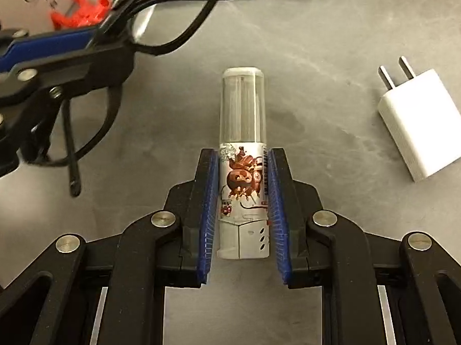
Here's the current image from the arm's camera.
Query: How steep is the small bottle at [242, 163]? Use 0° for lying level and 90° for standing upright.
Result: 1 degree
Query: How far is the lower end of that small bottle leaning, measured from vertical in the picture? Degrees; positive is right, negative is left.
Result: 1
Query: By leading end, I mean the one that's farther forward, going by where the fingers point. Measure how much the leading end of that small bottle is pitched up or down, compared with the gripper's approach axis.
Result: 47 degrees up
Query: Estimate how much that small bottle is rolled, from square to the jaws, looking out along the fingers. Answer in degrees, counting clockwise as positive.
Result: -1
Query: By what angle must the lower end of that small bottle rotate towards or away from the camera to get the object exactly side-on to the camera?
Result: turn it 14 degrees away from the camera
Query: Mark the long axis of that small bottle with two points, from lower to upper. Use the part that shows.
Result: [244, 259] and [240, 66]
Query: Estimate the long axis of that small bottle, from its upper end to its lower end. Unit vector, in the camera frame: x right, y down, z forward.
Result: (0.01, 0.98, -0.19)
